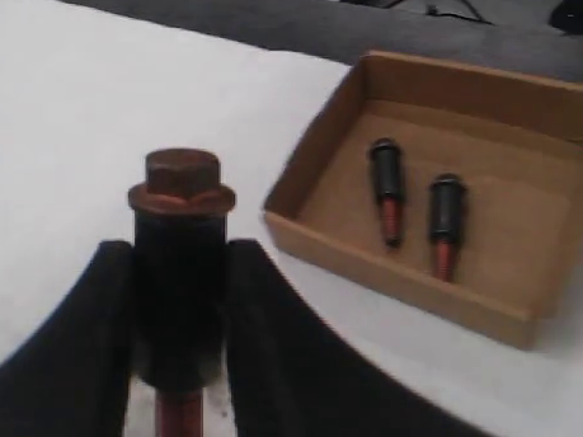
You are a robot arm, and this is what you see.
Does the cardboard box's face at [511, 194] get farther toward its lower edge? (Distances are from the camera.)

No

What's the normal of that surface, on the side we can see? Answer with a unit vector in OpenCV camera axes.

x=-0.15, y=-0.55, z=-0.82

